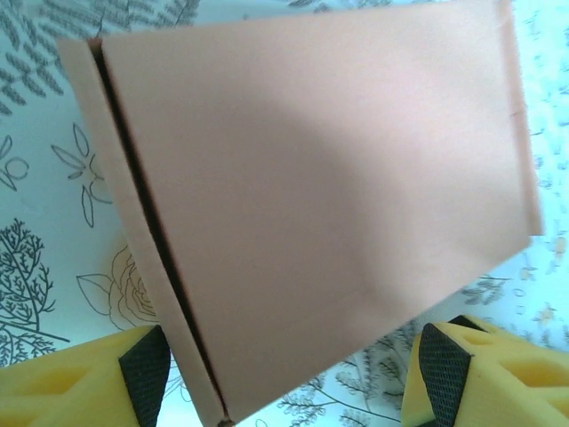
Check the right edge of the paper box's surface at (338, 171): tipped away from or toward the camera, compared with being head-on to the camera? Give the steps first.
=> Normal (right, down, forward): (0.43, 0.01, -0.90)
Result: Away from the camera.
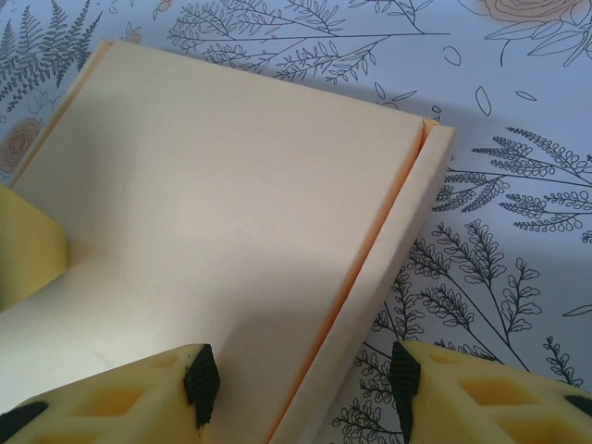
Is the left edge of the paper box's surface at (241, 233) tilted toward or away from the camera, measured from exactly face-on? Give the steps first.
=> Normal (right, down, forward): (-0.27, -0.28, -0.92)
Result: Away from the camera.
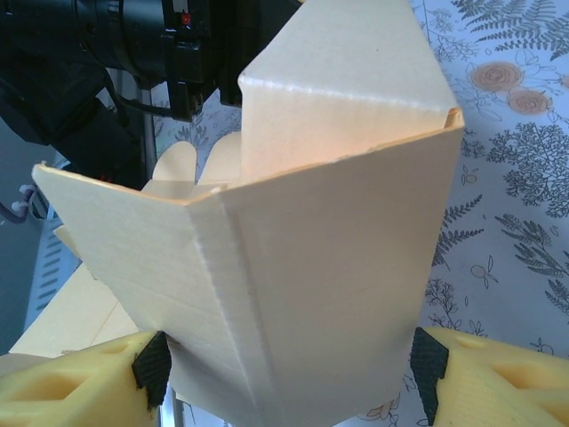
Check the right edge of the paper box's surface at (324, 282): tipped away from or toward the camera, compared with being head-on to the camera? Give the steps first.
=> Normal (right, down, forward): (0.31, 0.55, -0.77)
Result: Away from the camera.
